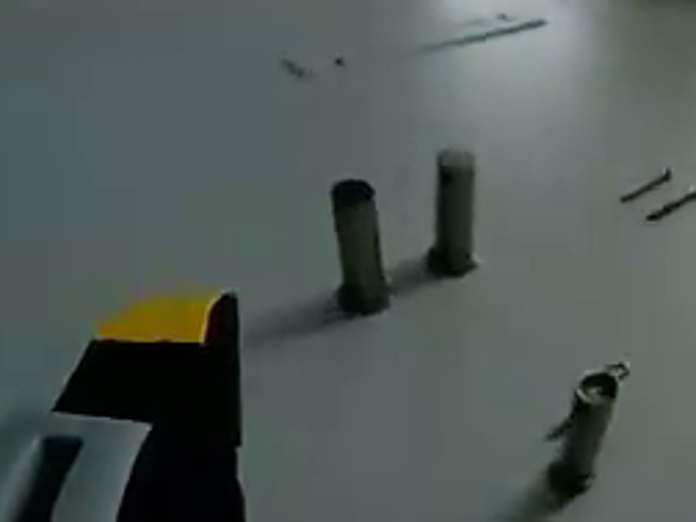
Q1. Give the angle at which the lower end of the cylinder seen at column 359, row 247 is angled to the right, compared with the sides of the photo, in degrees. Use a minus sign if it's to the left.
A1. 7

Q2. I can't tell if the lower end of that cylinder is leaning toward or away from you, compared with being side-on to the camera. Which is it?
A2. away

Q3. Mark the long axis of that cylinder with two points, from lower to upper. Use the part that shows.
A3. column 368, row 313 and column 351, row 180

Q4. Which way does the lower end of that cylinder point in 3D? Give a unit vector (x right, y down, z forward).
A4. (0.09, 0.76, 0.64)

